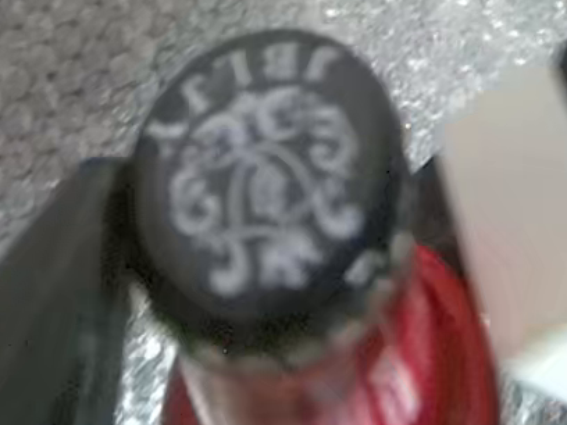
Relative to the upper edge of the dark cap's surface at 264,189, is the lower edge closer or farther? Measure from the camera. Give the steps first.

Normal (right, down, forward): [-0.08, -0.20, -0.98]
Result: Closer.

